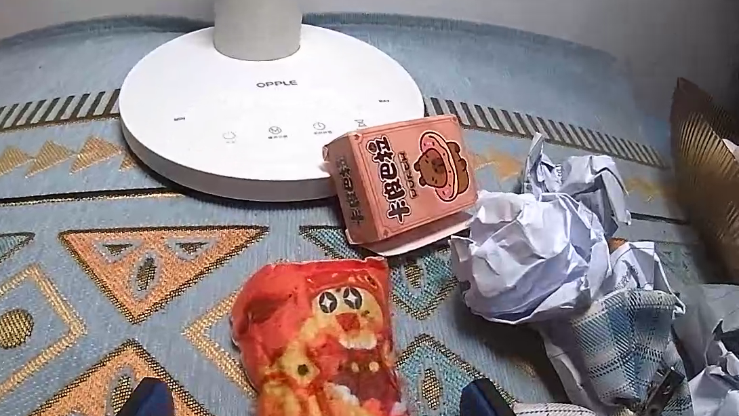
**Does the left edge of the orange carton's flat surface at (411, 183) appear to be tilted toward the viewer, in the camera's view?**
yep

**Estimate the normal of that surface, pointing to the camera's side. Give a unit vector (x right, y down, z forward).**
[0.51, -0.12, -0.85]

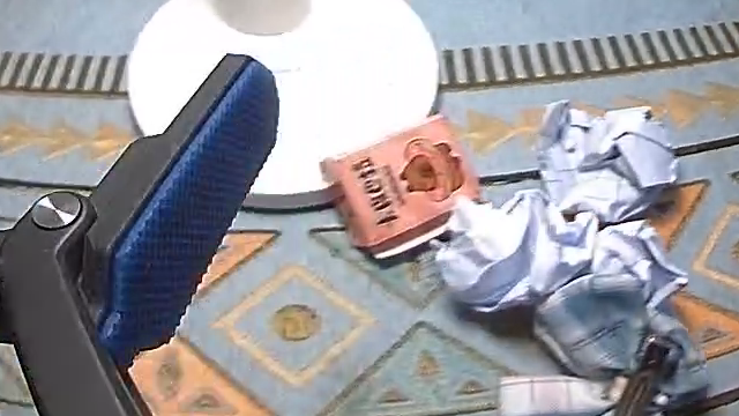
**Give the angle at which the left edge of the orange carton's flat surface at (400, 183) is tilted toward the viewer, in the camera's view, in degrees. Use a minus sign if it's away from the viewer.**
19

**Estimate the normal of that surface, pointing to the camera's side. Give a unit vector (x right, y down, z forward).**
[0.28, 0.02, -0.96]

